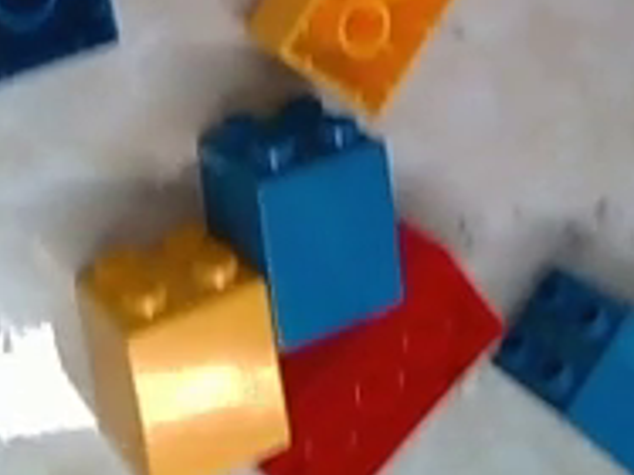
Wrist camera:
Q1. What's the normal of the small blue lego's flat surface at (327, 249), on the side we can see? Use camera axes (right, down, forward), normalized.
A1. (0.48, 0.34, -0.81)

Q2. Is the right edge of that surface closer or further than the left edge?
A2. Further

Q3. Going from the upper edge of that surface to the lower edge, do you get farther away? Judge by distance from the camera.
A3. Yes

